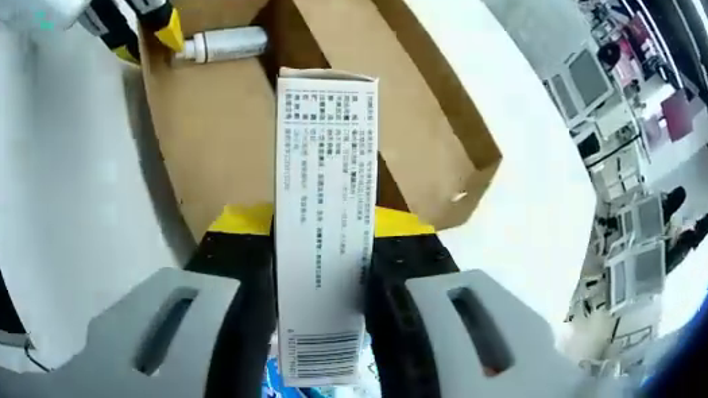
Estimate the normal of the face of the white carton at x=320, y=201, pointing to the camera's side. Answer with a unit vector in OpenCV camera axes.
x=0.29, y=0.23, z=-0.93

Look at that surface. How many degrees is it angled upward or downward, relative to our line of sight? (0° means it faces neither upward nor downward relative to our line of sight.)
14 degrees down

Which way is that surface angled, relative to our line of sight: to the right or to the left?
right

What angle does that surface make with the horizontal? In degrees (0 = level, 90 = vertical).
27 degrees

